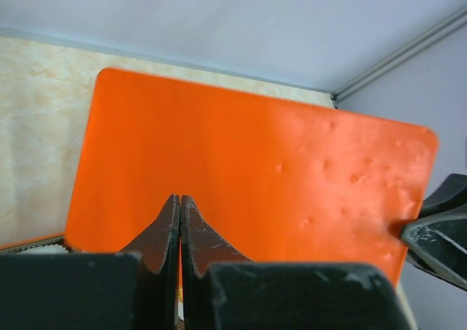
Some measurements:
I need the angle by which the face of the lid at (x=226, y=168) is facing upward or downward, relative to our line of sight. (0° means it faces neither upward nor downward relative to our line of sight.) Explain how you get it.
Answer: Normal (right, down, forward): x=-0.02, y=-0.04, z=-1.00
Result: 2° up.
